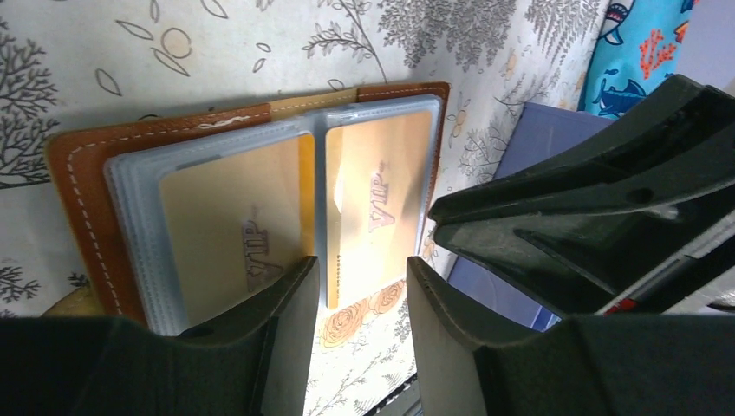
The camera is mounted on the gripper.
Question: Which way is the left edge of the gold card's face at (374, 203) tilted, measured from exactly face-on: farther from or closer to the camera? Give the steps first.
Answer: Normal (right, down, forward): [0.66, 0.39, -0.64]
Result: Closer.

